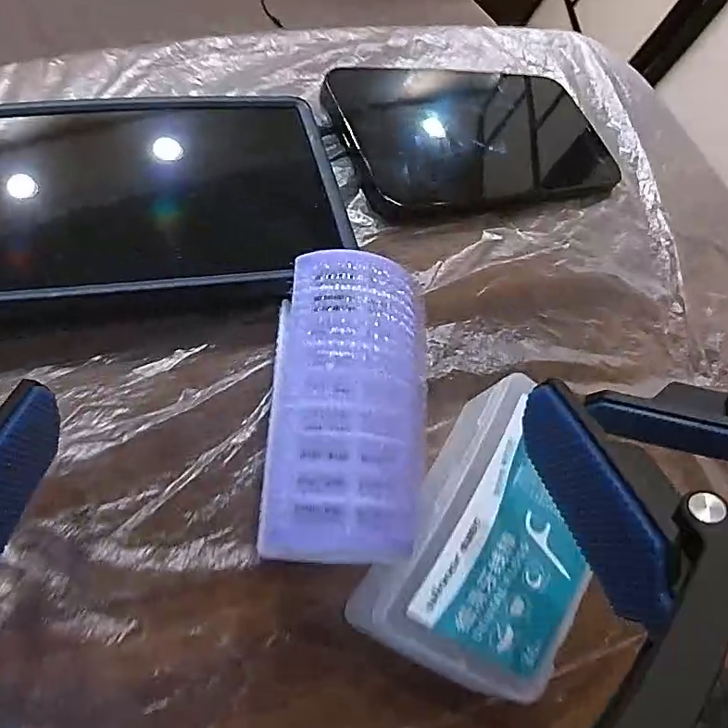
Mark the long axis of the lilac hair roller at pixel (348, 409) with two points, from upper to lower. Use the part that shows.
(357, 250) and (336, 566)
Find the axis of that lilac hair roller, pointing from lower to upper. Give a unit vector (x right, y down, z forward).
(0.04, -0.94, 0.33)
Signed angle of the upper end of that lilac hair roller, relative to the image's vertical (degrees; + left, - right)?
-4
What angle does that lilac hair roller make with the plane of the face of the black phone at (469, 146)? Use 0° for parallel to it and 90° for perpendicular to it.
4°.
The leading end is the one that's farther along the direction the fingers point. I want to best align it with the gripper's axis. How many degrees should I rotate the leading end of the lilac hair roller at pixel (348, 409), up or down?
Turn it 43° down.
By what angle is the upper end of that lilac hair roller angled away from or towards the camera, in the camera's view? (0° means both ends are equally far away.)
16° away from the camera.
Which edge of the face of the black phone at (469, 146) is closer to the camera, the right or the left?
The left edge.
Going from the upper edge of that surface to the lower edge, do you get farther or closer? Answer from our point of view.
Closer.
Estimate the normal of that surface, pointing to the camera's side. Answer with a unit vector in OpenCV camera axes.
(0.37, -0.36, -0.86)
